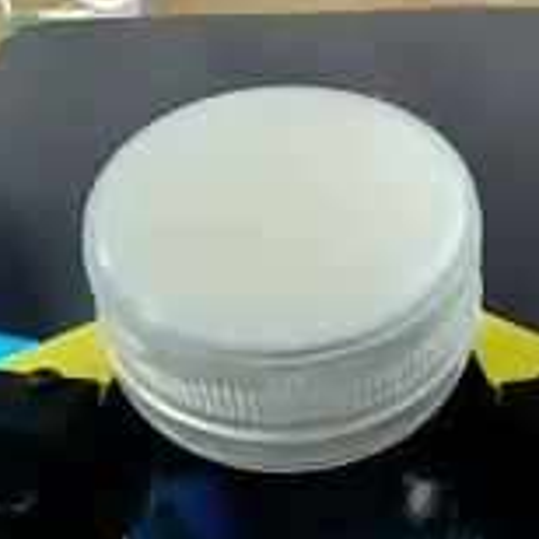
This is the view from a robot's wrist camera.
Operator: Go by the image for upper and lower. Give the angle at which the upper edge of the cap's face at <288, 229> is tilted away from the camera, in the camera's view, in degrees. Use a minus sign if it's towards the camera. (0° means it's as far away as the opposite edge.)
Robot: 39
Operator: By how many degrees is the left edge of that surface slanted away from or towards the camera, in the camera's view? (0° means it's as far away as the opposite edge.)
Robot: 4 degrees away
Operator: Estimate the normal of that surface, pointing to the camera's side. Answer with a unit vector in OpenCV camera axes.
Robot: (-0.07, -0.58, -0.81)
